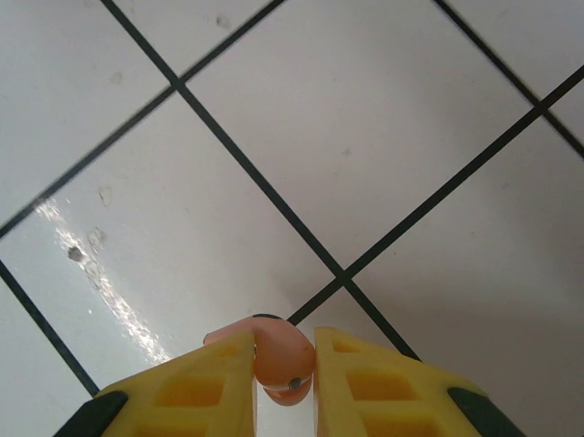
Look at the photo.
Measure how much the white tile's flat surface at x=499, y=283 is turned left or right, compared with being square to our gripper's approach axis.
left by 2°
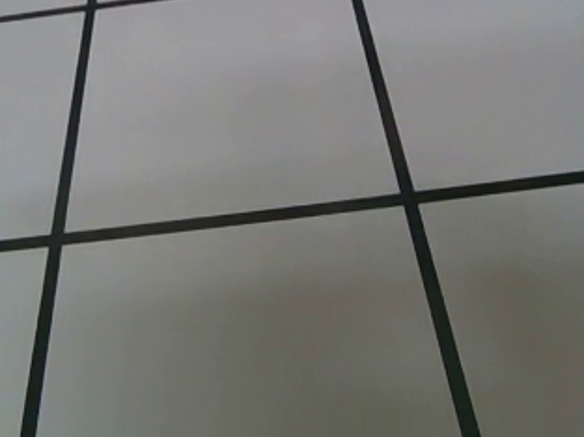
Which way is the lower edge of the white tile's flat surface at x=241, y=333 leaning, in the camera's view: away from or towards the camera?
towards the camera
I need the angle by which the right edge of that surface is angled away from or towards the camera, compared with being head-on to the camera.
towards the camera by 8°
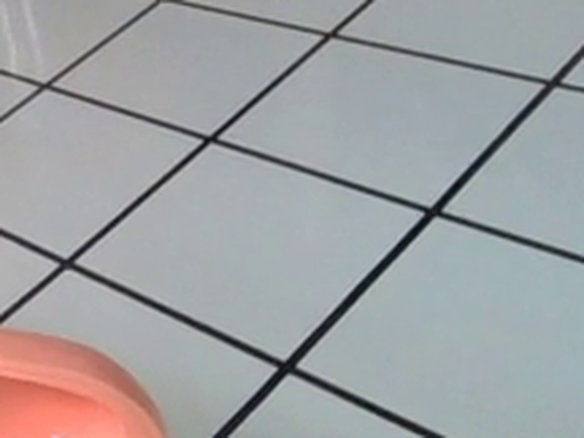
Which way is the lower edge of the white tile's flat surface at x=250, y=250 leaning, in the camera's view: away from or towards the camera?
towards the camera
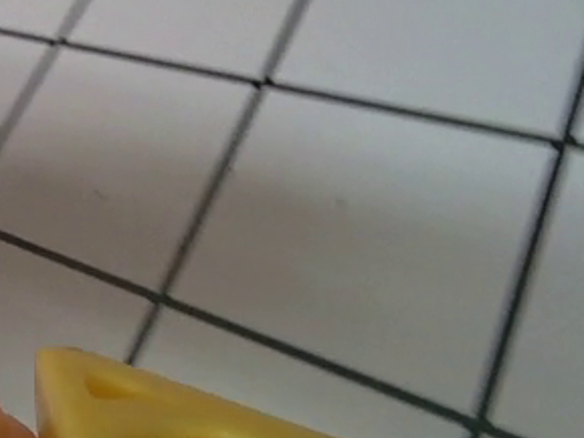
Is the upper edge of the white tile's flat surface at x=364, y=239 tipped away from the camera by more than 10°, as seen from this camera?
yes
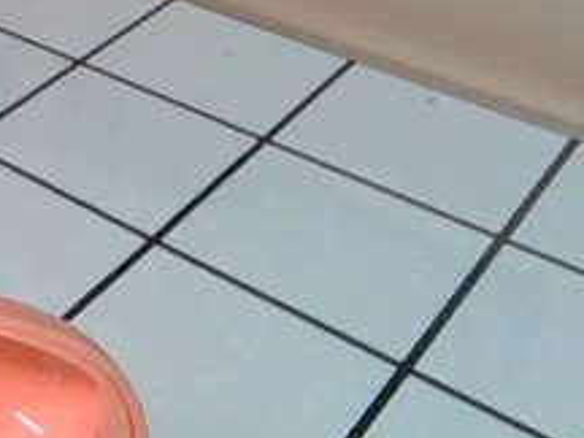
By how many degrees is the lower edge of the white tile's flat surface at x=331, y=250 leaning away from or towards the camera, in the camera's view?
towards the camera by 52°
